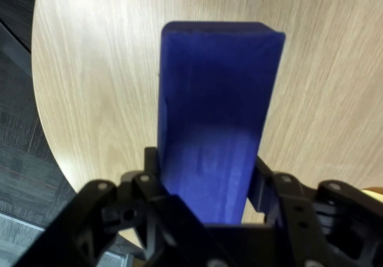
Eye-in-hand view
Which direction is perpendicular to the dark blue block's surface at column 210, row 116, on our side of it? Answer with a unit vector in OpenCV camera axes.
x=0.08, y=0.42, z=-0.90
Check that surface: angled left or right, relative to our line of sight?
Right
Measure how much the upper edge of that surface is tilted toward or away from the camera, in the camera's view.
Toward by 22 degrees
